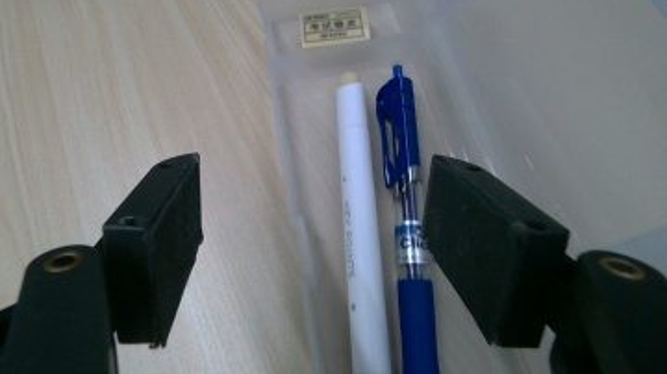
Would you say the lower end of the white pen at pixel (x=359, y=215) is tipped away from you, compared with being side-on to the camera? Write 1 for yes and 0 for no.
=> 0
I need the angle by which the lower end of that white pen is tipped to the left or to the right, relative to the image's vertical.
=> 5 degrees right.
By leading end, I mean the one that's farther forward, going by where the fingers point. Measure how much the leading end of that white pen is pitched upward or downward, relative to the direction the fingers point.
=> 47 degrees up.
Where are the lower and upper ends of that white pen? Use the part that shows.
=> (x=372, y=373) and (x=348, y=74)
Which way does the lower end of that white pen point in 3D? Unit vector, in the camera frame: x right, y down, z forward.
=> x=0.05, y=0.94, z=-0.34
